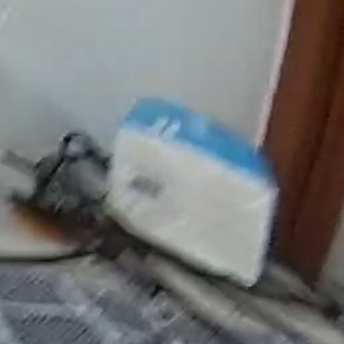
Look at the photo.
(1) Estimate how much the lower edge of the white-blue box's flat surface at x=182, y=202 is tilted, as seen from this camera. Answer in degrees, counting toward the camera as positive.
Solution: -11
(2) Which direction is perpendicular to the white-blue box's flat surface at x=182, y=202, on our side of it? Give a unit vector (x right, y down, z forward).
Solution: [-0.02, 0.15, -0.99]
